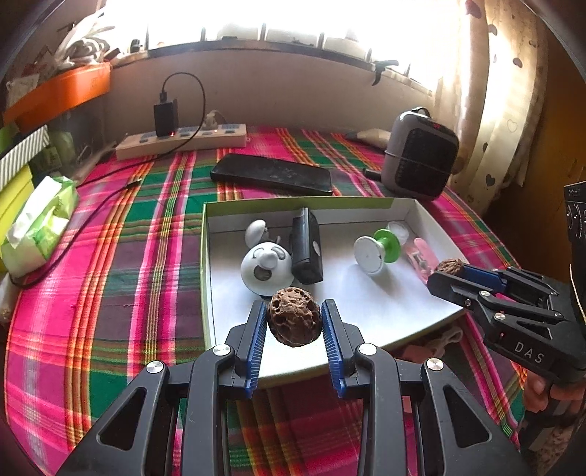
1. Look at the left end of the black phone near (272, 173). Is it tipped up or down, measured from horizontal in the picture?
up
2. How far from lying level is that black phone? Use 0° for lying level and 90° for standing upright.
1°
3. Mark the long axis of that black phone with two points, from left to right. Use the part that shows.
(211, 164) and (333, 186)
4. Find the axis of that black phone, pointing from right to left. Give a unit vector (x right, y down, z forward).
(-0.98, -0.20, -0.01)
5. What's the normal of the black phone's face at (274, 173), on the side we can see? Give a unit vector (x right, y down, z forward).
(0.16, -0.72, -0.67)
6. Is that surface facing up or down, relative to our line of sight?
up
